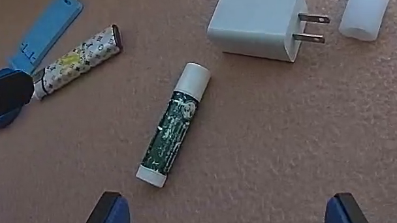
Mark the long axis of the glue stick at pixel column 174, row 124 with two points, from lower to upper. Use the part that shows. column 149, row 183 and column 199, row 65
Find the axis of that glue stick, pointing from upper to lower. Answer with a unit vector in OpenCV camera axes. (-0.38, 0.90, -0.19)
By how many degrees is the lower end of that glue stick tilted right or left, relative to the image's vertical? left by 23°
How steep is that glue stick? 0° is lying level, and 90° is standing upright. 1°
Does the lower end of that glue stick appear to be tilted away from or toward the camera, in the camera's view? toward the camera
